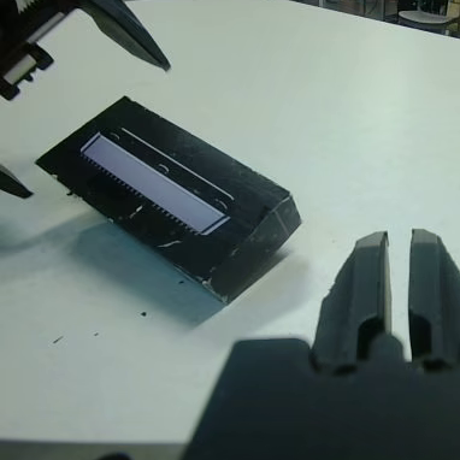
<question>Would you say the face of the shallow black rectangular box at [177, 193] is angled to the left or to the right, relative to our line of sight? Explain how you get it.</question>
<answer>Normal (right, down, forward): x=-0.36, y=-0.49, z=-0.80
Result: left</answer>
